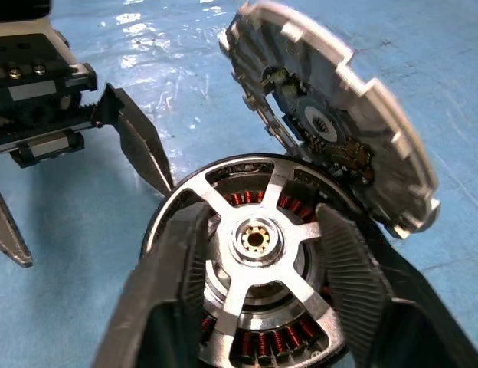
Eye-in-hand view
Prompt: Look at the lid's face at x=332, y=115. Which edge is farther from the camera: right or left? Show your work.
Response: Normal (right, down, forward): (-0.76, 0.65, -0.01)
Result: The left edge.

